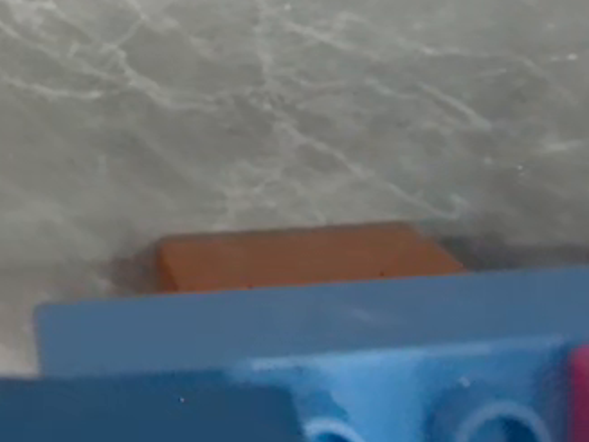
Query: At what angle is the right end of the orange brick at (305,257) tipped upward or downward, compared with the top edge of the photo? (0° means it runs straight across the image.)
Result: 4° up
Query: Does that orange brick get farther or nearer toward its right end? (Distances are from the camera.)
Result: farther
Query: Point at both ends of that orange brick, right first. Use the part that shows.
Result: (459,247) and (155,266)
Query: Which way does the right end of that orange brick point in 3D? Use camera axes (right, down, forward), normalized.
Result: (0.97, -0.07, 0.22)
